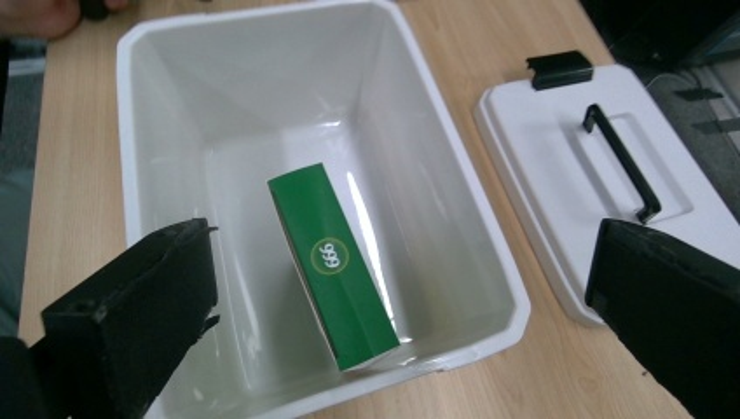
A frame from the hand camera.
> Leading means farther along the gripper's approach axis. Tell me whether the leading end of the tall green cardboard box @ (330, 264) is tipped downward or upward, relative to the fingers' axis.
Upward.
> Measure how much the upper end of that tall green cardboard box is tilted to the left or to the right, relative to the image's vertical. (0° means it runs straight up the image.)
23° to the left.
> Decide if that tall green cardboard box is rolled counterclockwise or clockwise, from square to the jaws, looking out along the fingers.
Counterclockwise.
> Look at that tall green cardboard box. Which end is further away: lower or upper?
The upper end.
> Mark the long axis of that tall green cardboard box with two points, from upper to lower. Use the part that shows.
(291, 171) and (371, 361)
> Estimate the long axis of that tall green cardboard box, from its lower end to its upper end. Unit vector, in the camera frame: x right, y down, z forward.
[-0.41, -0.85, 0.33]
